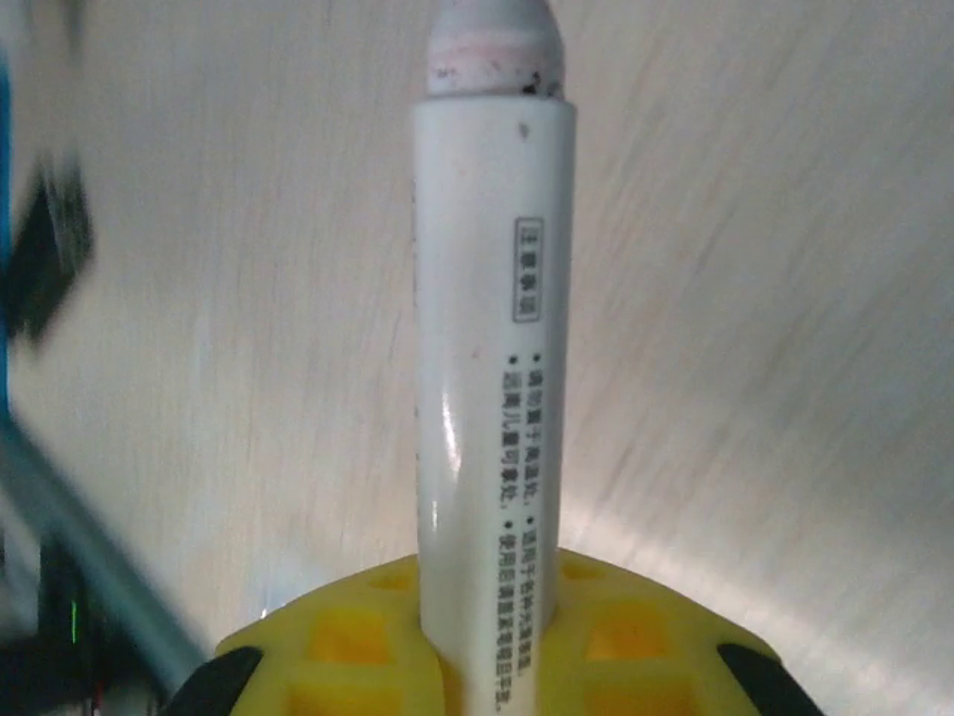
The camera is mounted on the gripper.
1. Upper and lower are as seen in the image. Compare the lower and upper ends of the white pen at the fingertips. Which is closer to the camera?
upper
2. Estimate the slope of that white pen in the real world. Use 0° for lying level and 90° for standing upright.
5 degrees
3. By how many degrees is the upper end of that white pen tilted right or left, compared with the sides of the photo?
1 degree right
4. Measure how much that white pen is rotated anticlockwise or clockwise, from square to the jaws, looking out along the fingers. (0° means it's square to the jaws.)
2 degrees clockwise
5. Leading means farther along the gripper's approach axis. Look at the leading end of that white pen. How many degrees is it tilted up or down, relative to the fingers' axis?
75 degrees up
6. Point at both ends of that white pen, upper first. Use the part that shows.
(x=499, y=0) and (x=484, y=715)
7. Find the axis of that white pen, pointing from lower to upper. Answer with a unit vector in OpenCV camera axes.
[0.02, -0.98, -0.18]
